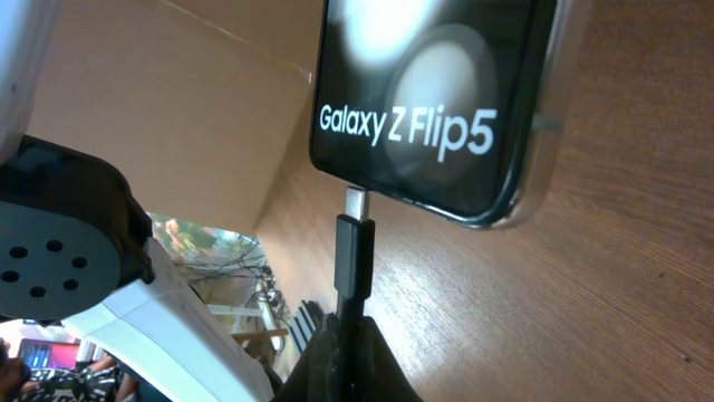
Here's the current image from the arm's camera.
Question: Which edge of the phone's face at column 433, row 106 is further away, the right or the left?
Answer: The left edge

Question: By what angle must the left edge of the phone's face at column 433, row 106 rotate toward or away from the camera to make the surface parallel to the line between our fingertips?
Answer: Turn it 51° toward the camera

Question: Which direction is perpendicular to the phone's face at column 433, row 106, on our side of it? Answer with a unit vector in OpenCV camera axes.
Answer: [-0.78, 0.01, -0.63]

